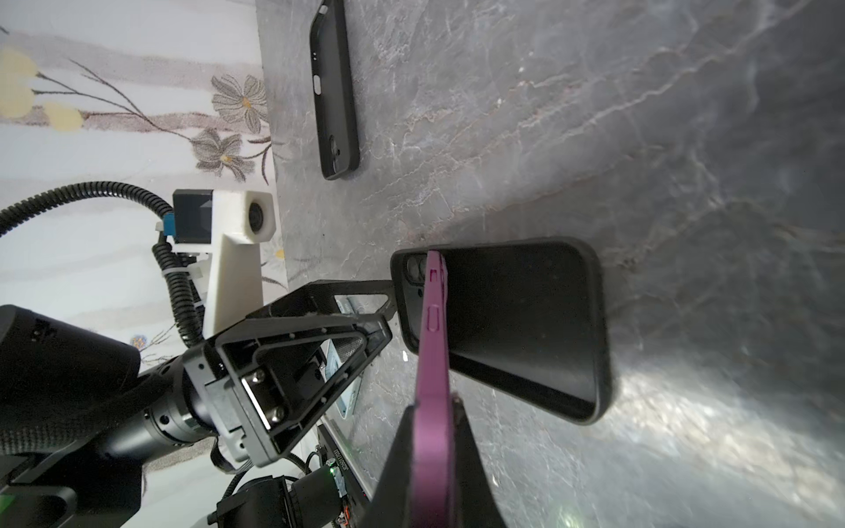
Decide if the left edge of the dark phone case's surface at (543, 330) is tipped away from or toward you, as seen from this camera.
away
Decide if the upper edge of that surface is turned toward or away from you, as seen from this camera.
toward
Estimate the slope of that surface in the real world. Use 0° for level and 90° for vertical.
2 deg
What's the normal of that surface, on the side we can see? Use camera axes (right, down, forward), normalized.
x=-0.80, y=0.16, z=-0.59
